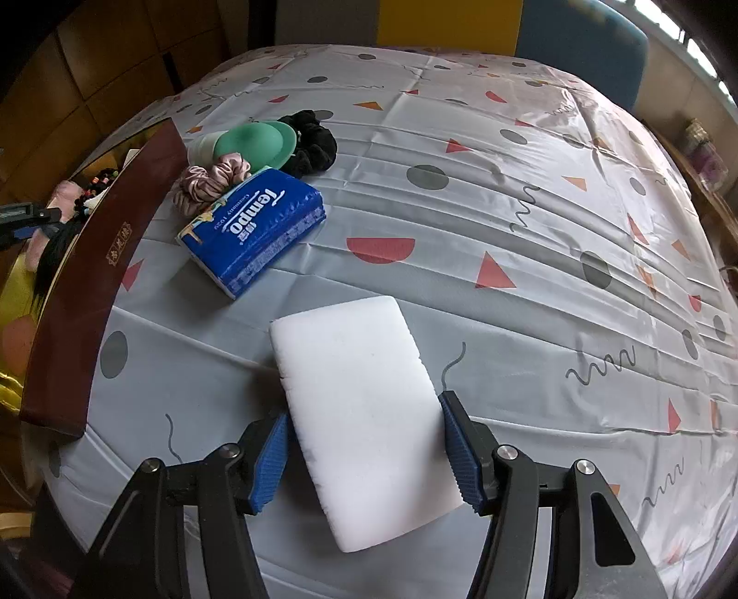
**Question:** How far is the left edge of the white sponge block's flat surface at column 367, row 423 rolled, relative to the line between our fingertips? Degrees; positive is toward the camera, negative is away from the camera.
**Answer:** 6

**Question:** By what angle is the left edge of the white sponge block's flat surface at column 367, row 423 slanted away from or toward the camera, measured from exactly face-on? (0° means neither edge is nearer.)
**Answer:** Toward the camera by 6°

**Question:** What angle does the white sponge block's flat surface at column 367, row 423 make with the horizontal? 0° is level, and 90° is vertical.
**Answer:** 7°

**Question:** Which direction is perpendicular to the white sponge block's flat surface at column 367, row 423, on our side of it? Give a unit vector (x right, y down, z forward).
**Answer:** x=0.12, y=-0.44, z=-0.89

